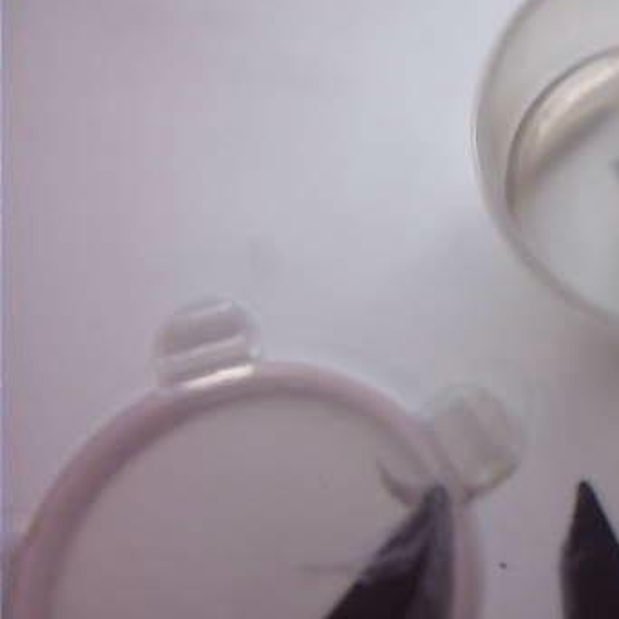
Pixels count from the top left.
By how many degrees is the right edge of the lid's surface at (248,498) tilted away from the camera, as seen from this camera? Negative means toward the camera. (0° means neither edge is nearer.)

-17

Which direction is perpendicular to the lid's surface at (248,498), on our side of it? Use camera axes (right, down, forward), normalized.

[-0.25, -0.12, -0.96]

